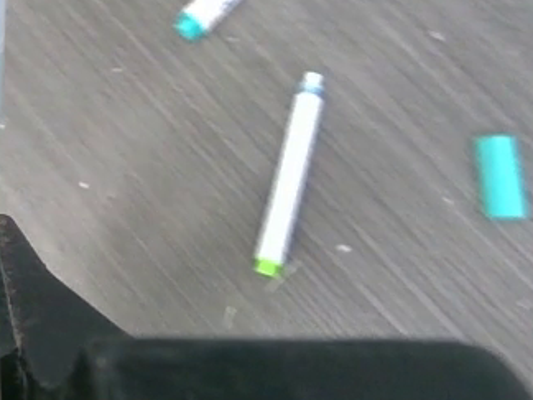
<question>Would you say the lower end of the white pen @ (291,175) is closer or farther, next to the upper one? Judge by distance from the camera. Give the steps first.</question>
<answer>Ends: lower (266,275); upper (315,73)
Axis, upper to lower (right, down, forward): [-0.23, 0.97, -0.11]
Result: Closer.</answer>
